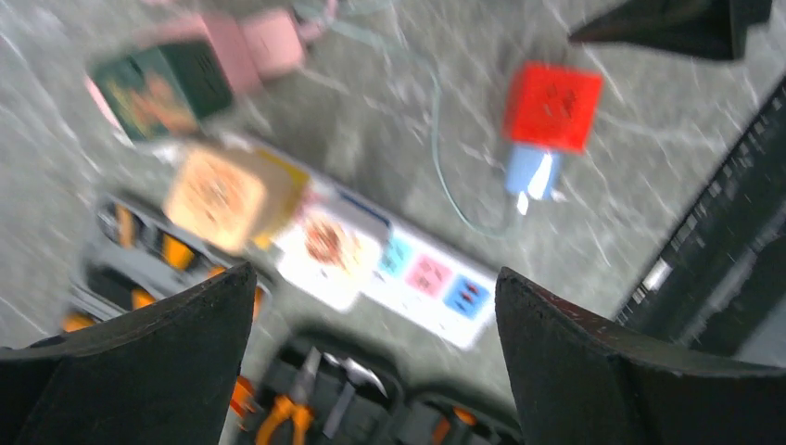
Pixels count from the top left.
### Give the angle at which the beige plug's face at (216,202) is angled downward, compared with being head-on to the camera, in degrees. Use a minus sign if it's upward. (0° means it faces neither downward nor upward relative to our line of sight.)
9

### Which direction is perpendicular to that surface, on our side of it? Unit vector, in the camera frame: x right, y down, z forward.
(-0.04, 0.19, -0.98)

